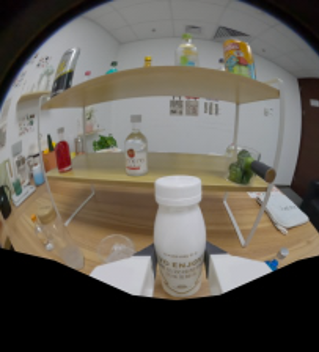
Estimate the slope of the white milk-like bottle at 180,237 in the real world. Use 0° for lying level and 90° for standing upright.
73°
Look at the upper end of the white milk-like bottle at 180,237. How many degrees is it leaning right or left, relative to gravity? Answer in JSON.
{"direction": "left", "degrees": 7}
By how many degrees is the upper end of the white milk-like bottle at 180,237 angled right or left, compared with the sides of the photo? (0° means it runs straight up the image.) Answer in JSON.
{"direction": "left", "degrees": 3}
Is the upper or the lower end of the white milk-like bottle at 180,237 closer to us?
Upper
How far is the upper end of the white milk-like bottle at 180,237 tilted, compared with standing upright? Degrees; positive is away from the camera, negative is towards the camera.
16
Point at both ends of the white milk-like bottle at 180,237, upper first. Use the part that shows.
177,176 and 182,296
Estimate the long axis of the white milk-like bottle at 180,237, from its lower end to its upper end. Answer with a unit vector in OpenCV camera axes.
x=-0.06, y=-0.99, z=-0.10
